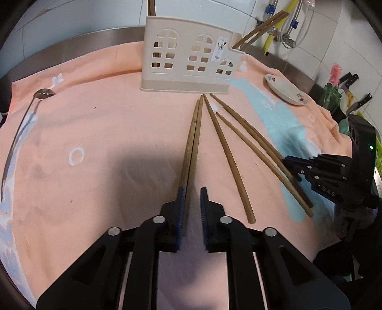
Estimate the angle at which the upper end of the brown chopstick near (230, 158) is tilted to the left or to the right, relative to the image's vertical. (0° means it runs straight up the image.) 21 degrees left
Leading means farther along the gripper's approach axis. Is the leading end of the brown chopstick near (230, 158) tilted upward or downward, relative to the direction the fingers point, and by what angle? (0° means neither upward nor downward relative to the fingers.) 40 degrees up
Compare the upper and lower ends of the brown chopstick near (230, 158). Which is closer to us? lower
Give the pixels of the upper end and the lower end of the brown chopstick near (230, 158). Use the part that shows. (202, 94) and (252, 223)
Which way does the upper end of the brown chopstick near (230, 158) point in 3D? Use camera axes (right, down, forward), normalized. x=-0.19, y=-0.81, z=0.56
